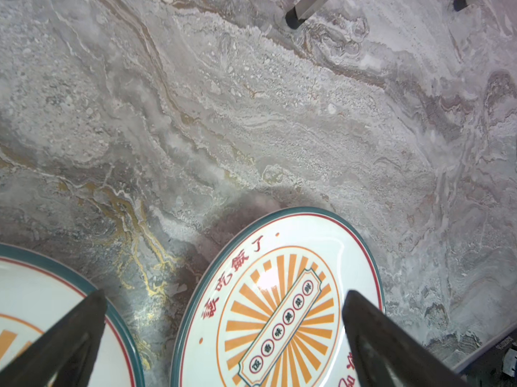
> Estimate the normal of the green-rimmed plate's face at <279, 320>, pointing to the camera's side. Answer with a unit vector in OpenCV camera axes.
x=0.54, y=0.06, z=-0.84
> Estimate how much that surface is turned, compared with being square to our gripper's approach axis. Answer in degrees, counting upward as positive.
29
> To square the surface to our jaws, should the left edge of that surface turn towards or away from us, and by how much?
Turn it away from us by 24 degrees.
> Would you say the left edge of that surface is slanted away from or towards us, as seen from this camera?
Towards.
